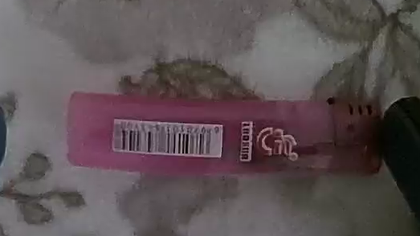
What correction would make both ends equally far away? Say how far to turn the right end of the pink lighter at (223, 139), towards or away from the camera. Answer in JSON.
{"turn": "away", "degrees": 2}

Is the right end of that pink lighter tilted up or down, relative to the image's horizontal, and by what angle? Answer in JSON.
{"direction": "down", "degrees": 1}

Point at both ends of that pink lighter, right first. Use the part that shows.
(380, 137) and (66, 129)

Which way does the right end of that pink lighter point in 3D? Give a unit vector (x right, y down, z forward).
(1.00, 0.03, -0.05)

